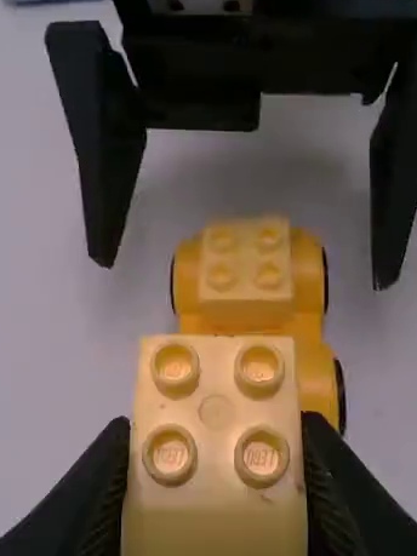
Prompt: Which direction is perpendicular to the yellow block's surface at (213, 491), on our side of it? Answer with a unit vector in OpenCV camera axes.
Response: x=-0.07, y=-0.48, z=-0.88

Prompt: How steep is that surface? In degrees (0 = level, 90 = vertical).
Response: 8 degrees

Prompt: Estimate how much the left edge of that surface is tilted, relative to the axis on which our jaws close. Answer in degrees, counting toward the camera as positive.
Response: -3

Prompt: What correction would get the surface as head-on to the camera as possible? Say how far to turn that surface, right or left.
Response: turn it right by 3 degrees

